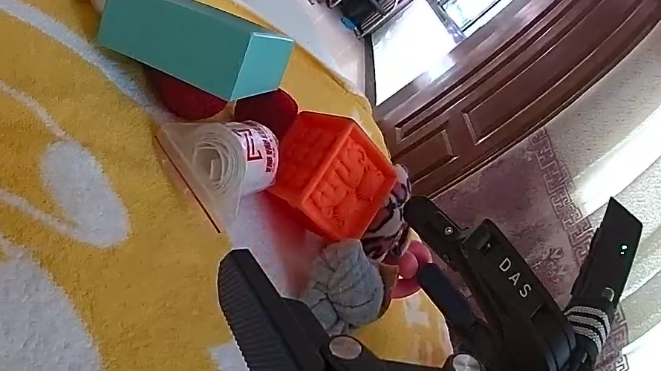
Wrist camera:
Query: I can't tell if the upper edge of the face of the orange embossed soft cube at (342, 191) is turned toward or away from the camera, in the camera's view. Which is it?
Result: toward the camera
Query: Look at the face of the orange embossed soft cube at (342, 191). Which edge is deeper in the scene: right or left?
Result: the right edge
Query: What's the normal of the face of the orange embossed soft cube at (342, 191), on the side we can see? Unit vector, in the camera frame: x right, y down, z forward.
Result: x=0.63, y=0.22, z=-0.75
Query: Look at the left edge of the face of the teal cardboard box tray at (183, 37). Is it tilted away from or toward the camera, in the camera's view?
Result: away from the camera
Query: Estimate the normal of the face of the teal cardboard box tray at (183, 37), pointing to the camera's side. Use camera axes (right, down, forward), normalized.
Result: x=-0.17, y=0.26, z=-0.95
